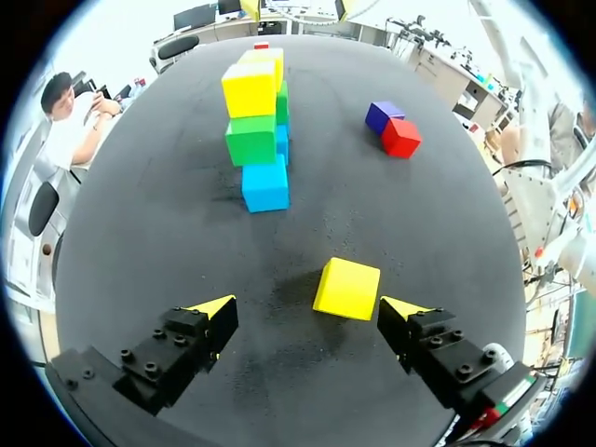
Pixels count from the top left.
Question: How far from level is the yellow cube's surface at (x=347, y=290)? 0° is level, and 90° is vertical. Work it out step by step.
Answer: Normal (right, down, forward): [0.02, -0.39, -0.92]
Up: [0.04, -0.41, -0.91]
Result: 2 degrees

